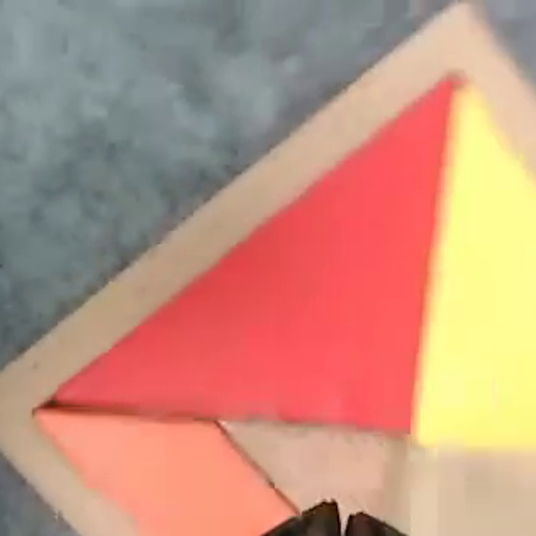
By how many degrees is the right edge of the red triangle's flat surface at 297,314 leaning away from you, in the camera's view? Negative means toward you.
-3

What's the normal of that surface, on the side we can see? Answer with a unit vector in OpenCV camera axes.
x=-0.08, y=-0.04, z=-1.00

